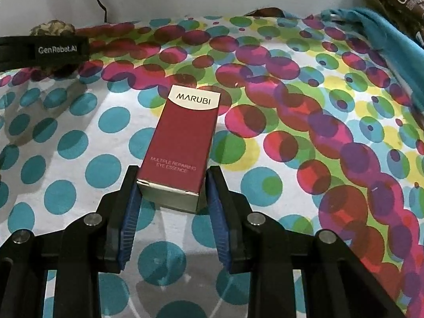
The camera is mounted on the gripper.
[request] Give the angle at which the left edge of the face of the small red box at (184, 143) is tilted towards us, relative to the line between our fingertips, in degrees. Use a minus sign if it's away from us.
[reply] 0
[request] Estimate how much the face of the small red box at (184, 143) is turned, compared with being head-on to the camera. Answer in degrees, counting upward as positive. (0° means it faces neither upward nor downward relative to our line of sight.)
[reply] 28
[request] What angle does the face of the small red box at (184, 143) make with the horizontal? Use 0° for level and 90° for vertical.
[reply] 9°
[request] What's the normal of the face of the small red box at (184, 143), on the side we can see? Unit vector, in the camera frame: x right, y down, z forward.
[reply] x=0.14, y=-0.41, z=-0.90
